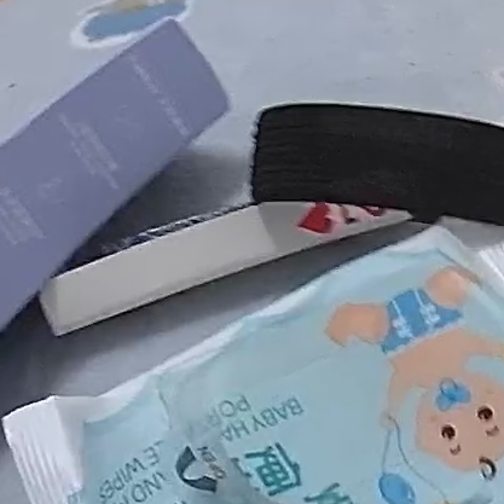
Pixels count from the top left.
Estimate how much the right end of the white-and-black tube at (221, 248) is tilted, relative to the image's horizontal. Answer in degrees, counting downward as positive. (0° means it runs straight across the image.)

-17

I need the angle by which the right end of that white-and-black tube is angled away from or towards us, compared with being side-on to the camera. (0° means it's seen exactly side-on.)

1 degree away

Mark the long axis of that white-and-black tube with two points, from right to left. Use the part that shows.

(404, 198) and (41, 308)

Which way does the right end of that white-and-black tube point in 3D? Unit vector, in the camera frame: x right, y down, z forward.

[0.96, -0.28, 0.05]

